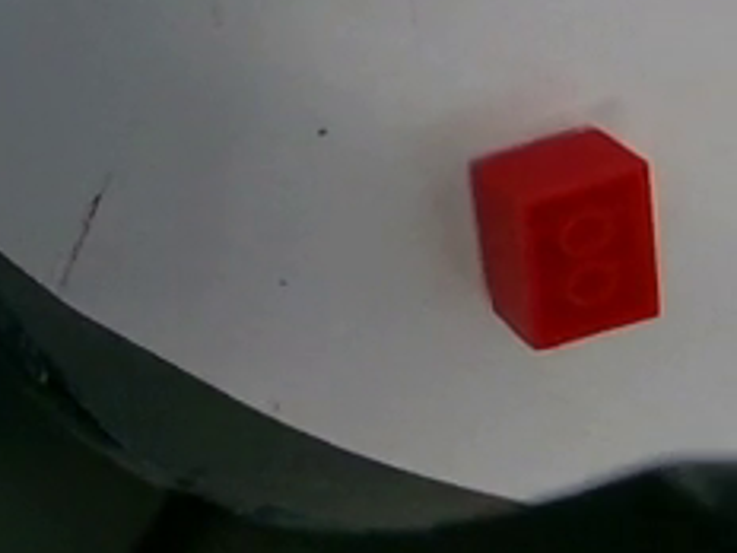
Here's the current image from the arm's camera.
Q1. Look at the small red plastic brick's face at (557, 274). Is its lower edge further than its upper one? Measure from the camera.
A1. Yes.

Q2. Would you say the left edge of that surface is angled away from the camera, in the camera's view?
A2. No.

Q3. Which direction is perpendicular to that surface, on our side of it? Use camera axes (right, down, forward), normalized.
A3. (0.38, 0.51, -0.77)

